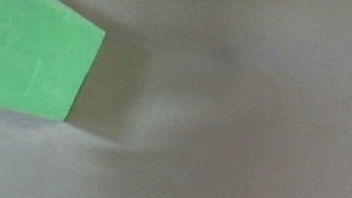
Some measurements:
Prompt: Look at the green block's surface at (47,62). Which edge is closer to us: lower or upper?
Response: Upper

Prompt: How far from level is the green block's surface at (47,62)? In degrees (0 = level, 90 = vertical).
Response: 89°

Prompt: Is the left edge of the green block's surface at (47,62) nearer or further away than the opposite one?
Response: Nearer

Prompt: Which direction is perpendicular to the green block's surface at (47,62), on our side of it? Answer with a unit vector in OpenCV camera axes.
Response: x=0.67, y=0.43, z=-0.60

